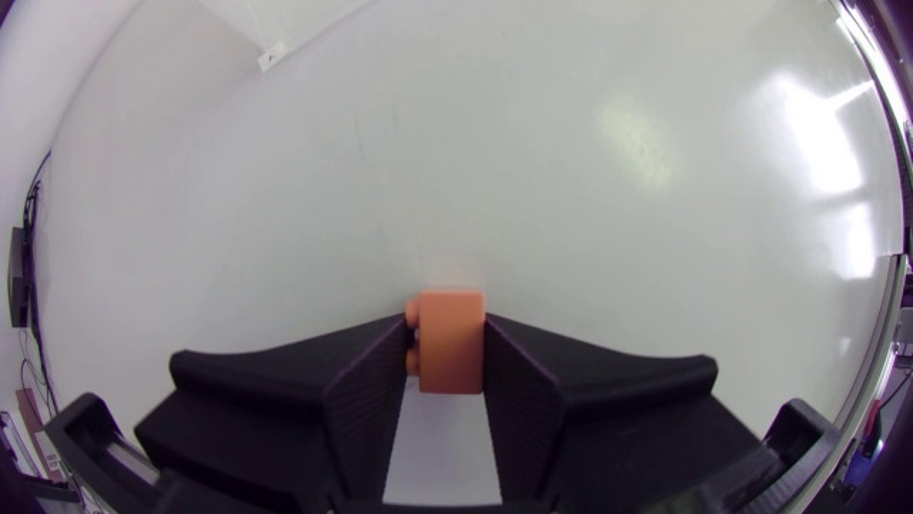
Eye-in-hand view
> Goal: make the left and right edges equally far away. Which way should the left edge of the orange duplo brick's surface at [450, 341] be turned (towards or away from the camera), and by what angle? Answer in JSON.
{"turn": "towards", "degrees": 2}
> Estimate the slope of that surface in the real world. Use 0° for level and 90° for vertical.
3 degrees
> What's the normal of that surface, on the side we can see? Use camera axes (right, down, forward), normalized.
(-0.02, -0.06, -1.00)
